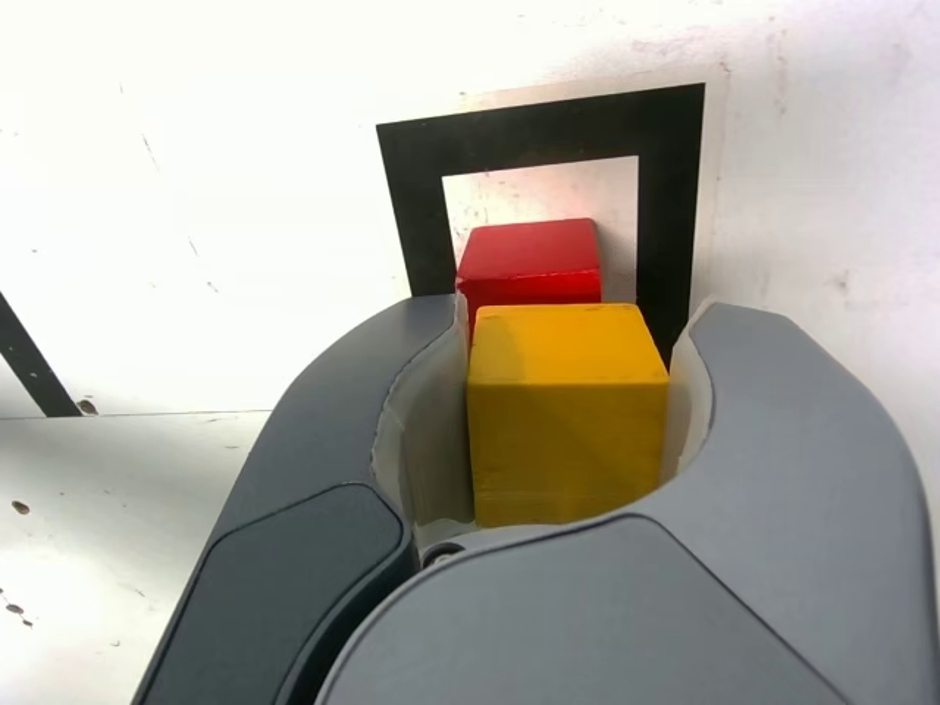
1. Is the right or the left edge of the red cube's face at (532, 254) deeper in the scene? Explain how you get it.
Normal (right, down, forward): (-0.13, -0.83, -0.54)
Result: Left
